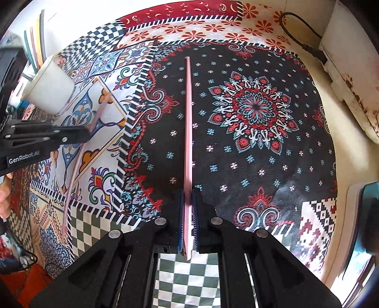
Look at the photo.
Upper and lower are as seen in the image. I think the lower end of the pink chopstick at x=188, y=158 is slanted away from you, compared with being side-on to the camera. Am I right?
No.
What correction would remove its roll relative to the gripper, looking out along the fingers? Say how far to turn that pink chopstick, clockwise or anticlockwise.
Turn it 1 degree anticlockwise.
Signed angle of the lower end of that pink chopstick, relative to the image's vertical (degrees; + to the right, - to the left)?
0
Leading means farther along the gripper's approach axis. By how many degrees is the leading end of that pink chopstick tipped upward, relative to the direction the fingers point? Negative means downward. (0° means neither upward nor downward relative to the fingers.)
59
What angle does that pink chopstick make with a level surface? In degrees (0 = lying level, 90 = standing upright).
2 degrees.
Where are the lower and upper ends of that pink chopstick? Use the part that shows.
x=187, y=260 and x=188, y=56
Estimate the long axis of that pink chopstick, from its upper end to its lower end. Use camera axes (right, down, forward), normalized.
[0.00, 0.96, -0.29]
